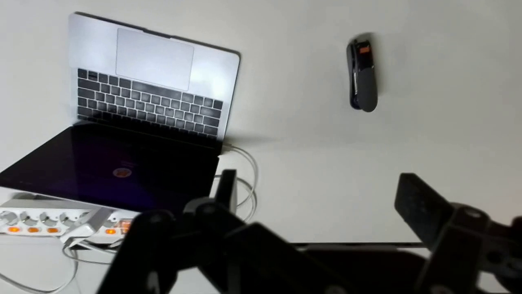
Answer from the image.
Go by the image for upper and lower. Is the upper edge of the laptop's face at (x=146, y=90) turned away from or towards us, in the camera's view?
Towards us
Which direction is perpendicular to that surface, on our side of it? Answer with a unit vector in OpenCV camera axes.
[0.01, 0.37, -0.93]
